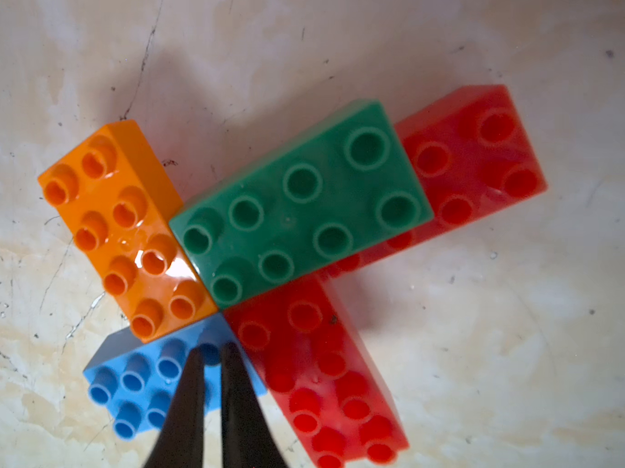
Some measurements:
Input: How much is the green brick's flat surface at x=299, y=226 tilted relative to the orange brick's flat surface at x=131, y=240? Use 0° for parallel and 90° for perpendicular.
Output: 2°.
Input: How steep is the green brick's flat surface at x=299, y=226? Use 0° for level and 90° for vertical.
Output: 3°.
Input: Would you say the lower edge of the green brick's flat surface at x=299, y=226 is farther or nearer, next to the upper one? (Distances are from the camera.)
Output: Farther.
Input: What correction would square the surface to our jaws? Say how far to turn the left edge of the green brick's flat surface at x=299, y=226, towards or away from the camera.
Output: Turn it towards the camera by 13°.
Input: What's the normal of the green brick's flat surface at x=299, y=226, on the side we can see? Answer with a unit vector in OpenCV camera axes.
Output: (0.09, 0.35, -0.93)
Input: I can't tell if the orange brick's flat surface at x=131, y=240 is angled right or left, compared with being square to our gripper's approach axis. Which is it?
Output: Left.
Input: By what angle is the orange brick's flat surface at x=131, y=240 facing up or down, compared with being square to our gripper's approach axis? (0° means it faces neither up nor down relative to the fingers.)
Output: Up by 11°.
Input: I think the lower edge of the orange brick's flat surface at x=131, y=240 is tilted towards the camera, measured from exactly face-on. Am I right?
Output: No.
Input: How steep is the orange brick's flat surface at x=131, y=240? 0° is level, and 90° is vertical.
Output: 2°.
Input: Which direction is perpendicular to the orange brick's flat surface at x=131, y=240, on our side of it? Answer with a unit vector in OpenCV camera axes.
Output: (0.12, 0.37, -0.92)
